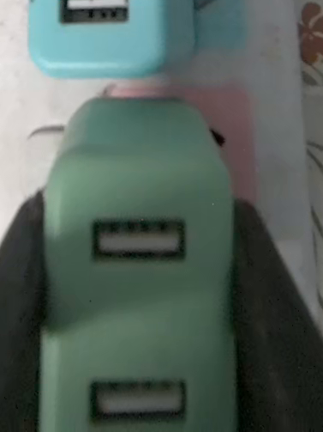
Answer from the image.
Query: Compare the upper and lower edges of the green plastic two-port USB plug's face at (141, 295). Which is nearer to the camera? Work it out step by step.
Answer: Normal (right, down, forward): x=0.03, y=0.29, z=-0.96
Result: upper
